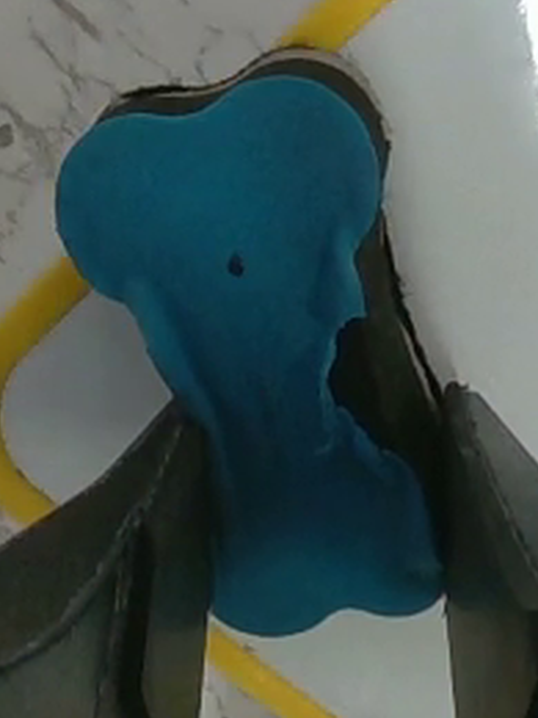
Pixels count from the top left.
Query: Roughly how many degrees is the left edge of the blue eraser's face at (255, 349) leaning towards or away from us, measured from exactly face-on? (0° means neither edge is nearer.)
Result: Away from us by 4 degrees.
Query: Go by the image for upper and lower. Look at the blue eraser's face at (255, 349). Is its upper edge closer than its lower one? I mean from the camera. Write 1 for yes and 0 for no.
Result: 1
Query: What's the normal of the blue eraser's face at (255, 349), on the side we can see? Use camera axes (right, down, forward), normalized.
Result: [-0.04, 0.42, -0.91]
